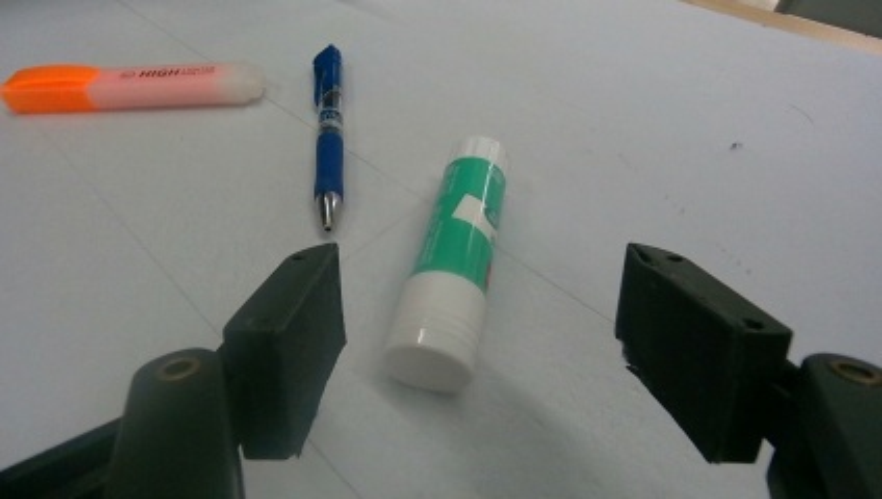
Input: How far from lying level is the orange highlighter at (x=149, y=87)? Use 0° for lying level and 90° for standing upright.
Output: 1°.
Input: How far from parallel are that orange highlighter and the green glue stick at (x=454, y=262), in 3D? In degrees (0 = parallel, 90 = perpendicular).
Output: 72°.
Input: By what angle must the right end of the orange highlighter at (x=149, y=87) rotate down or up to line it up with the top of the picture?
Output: Turn it down by 2°.
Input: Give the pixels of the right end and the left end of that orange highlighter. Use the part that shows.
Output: (x=264, y=82) and (x=0, y=92)
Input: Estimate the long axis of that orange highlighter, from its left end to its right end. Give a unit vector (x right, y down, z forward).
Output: (0.99, -0.07, 0.08)
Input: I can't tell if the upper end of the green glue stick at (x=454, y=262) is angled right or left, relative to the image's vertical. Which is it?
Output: Right.
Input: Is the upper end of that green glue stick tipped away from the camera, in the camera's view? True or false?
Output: True.
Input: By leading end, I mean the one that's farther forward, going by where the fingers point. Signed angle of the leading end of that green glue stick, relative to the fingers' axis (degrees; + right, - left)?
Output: 14
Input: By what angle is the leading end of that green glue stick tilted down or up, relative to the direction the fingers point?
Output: Up by 32°.
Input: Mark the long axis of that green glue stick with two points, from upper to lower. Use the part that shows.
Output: (x=483, y=137) and (x=424, y=388)
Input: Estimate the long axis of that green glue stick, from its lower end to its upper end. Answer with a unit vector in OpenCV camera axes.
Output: (0.20, -0.74, 0.64)
